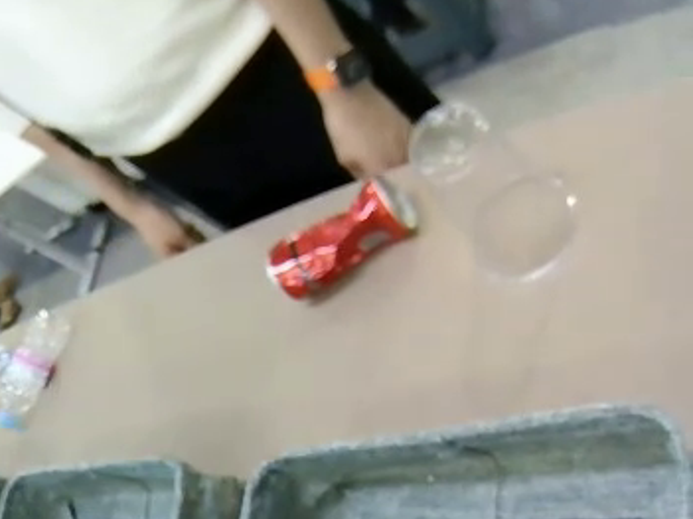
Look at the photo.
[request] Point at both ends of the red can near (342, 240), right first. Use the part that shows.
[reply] (409, 197) and (275, 284)
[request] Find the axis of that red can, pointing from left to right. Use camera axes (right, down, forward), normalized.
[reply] x=0.80, y=-0.51, z=-0.31
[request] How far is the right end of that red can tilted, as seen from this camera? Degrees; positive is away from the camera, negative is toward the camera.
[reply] -18
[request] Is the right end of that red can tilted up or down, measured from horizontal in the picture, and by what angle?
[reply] 33 degrees up.
